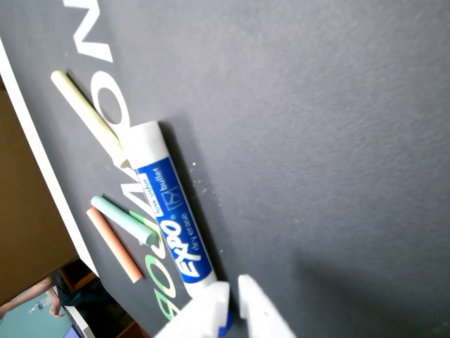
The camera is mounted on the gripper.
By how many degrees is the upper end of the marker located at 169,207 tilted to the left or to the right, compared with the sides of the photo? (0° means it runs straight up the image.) 21 degrees to the left
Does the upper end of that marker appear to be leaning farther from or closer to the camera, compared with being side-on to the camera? closer to the camera
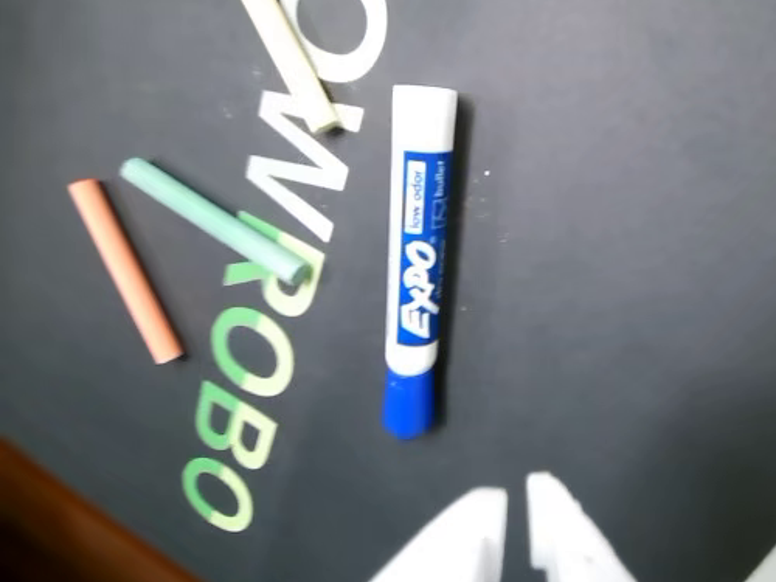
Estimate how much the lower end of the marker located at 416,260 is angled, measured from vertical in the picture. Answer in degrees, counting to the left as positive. 3
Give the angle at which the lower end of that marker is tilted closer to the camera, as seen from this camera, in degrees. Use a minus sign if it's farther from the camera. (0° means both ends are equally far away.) -23
